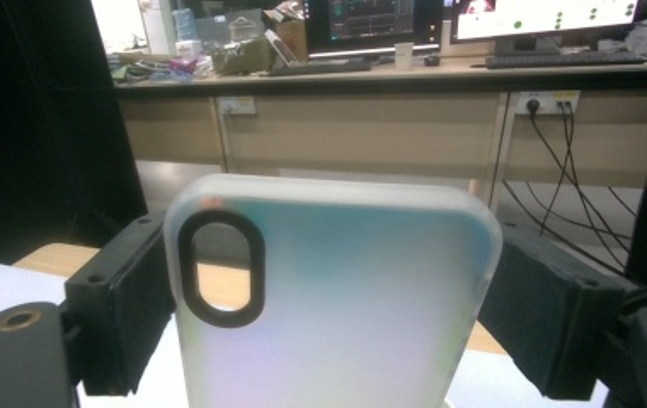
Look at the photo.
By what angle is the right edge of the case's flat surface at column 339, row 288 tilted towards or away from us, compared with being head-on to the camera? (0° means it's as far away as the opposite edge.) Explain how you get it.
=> Normal (right, down, forward): [0.05, 0.41, -0.91]
Result: 6° away from us
